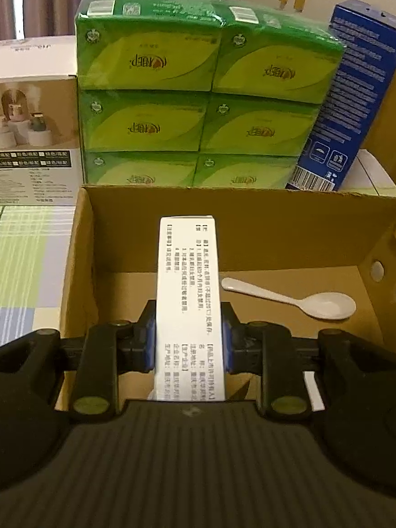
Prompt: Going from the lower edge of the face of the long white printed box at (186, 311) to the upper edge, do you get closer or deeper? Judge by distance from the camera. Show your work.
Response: Normal (right, down, forward): x=0.01, y=-0.49, z=-0.87
Result: deeper

